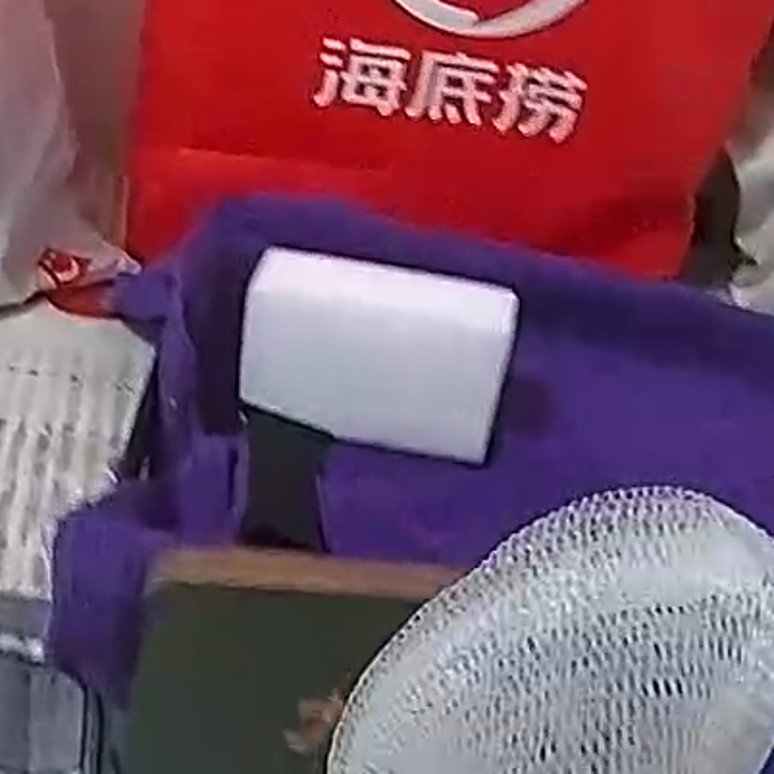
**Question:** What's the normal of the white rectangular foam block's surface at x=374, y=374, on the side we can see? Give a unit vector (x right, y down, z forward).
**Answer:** x=-0.08, y=0.46, z=-0.88

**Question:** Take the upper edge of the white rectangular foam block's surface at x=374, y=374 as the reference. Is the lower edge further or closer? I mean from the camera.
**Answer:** Further.

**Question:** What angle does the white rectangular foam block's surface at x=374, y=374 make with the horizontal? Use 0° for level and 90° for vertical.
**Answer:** 84°.

